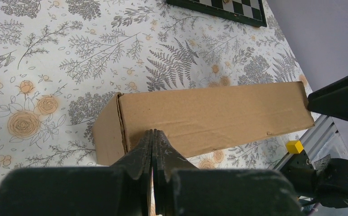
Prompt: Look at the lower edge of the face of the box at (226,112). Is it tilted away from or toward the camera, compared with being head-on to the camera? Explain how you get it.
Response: Normal (right, down, forward): (0.47, -0.25, -0.85)
Result: Toward the camera.

